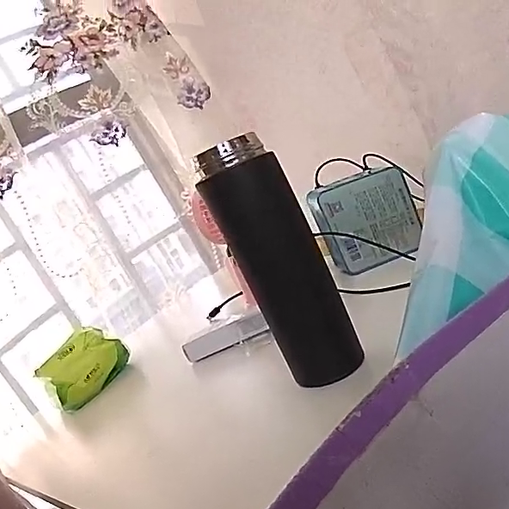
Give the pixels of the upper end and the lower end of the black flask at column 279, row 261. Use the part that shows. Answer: column 220, row 143 and column 333, row 382
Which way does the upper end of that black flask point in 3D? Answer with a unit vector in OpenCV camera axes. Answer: (-0.42, -0.90, -0.12)
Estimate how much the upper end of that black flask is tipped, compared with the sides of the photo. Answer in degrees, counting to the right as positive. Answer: -25
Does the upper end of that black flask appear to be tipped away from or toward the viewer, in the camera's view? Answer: toward the viewer
